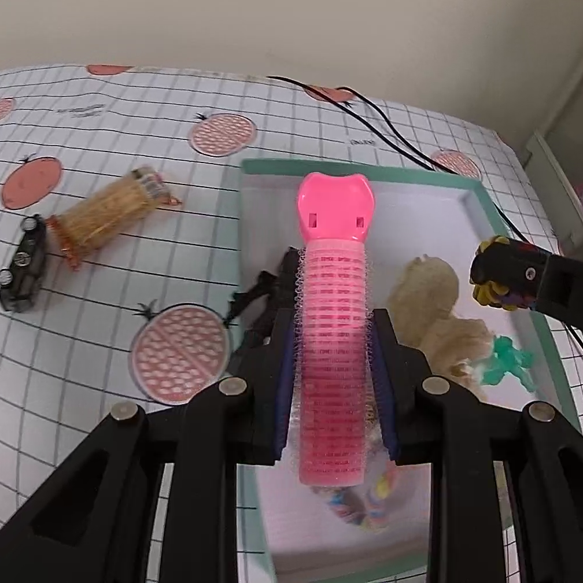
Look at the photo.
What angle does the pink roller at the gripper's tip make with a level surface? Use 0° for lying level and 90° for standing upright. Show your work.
Ends: upper (338, 173); lower (328, 486)
Axis, lower to upper (right, down, forward): x=0.06, y=-0.98, z=0.18
Up: x=0.15, y=-0.46, z=-0.88
Result: 18 deg
